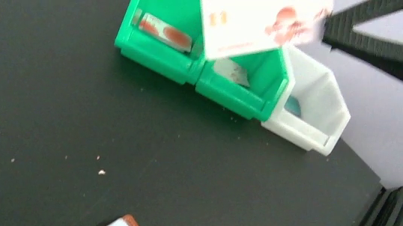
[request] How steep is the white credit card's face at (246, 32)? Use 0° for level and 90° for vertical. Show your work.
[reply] Normal (right, down, forward): x=-0.20, y=0.13, z=-0.97
Up: x=0.49, y=-0.68, z=-0.55
Result: 70°
